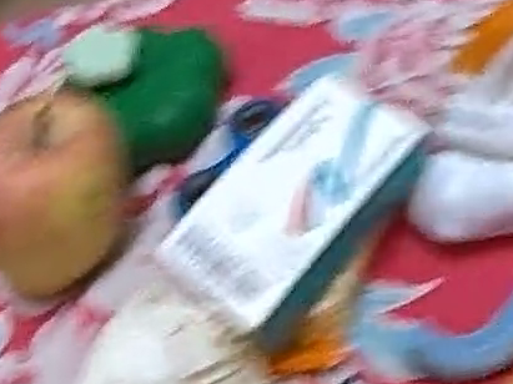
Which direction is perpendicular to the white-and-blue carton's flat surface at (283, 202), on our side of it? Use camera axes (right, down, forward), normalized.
x=-0.28, y=-0.55, z=-0.78
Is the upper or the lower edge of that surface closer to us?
Lower
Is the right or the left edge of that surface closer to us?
Right
